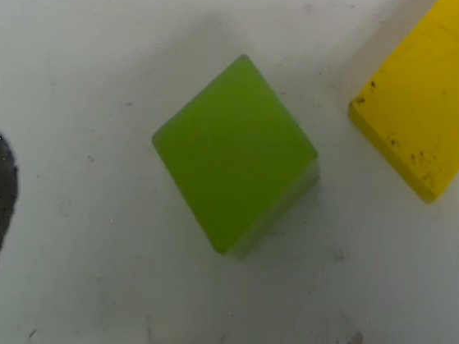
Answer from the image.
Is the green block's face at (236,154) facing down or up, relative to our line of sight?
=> up
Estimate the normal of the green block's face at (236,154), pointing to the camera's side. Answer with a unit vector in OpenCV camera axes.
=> x=-0.15, y=-0.17, z=-0.97
